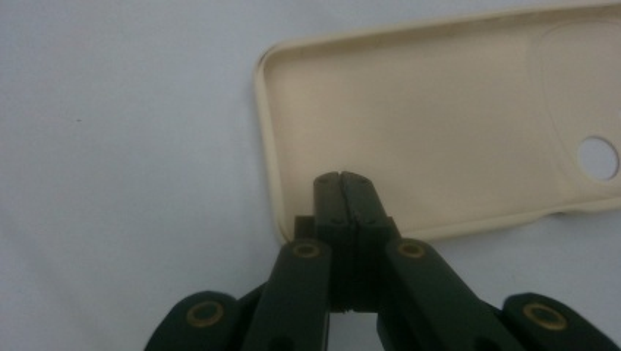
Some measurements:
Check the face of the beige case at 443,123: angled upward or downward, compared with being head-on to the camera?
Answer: Upward.
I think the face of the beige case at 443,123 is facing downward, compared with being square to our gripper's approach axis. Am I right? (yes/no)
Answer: No.
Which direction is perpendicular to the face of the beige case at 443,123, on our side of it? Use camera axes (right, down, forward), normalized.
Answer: (0.01, -0.20, -0.98)
